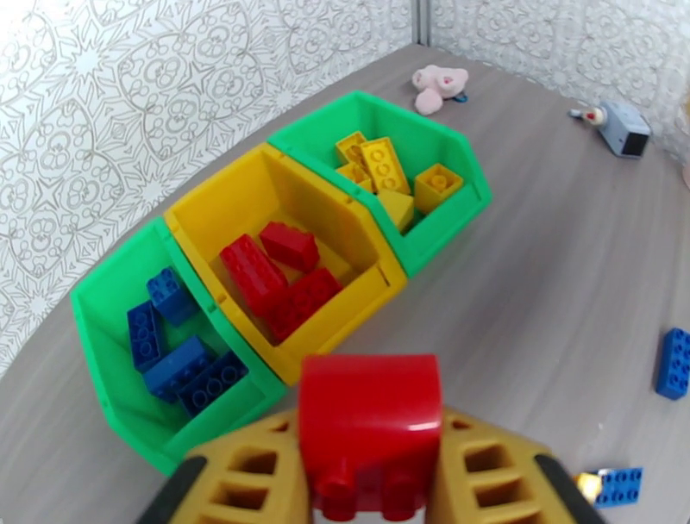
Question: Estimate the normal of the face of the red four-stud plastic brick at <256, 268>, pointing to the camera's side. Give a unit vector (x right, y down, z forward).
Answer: [-0.05, -0.59, -0.81]

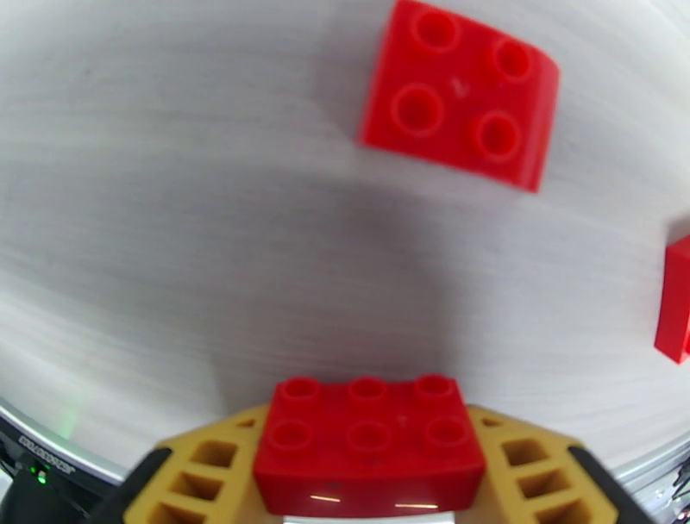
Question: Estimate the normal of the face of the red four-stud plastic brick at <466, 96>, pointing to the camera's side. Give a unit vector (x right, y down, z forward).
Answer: [0.03, 0.28, -0.96]

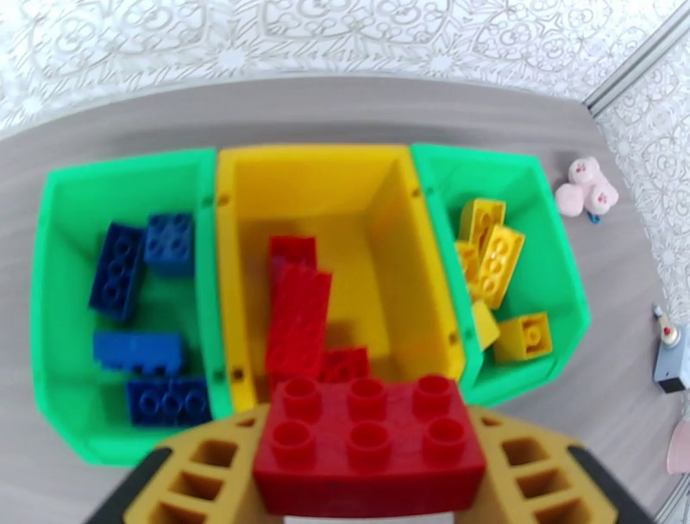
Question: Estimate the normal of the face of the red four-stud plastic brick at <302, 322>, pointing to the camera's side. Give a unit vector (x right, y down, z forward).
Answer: [0.29, -0.31, -0.91]

